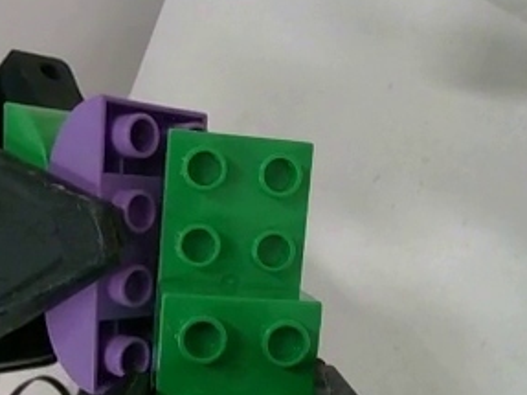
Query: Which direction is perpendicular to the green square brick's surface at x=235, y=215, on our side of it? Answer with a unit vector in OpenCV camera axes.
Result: (0.20, -0.13, -0.97)
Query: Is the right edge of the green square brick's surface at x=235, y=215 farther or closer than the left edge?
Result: Farther.
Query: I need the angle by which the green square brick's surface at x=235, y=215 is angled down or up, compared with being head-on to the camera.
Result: 6° up.
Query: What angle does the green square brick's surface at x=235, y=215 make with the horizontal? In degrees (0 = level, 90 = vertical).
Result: 67°.
